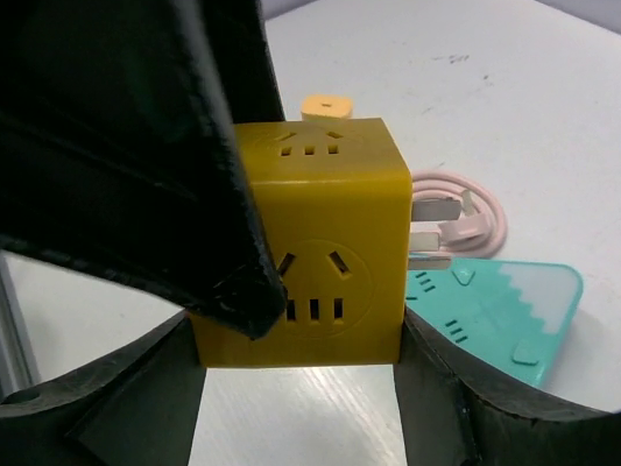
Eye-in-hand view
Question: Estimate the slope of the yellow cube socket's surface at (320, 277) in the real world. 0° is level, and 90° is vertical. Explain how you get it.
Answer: Normal (right, down, forward): [0.02, 0.41, -0.91]
Up: [-0.10, -0.64, -0.76]
Result: 65°

